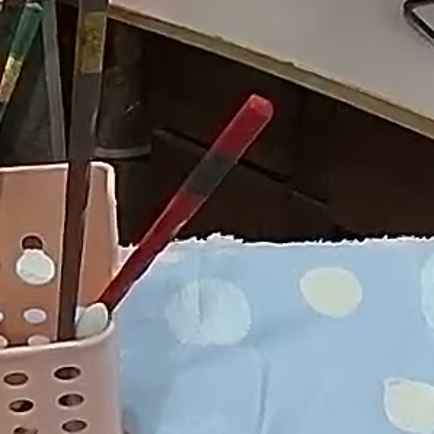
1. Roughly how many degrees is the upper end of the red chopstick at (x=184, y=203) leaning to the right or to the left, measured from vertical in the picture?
39 deg to the right
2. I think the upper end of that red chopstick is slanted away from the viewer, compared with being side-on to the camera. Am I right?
Nope
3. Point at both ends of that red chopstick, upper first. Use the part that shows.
(x=268, y=100) and (x=100, y=307)
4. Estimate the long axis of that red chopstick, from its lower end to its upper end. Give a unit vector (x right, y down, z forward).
(0.50, -0.57, -0.65)
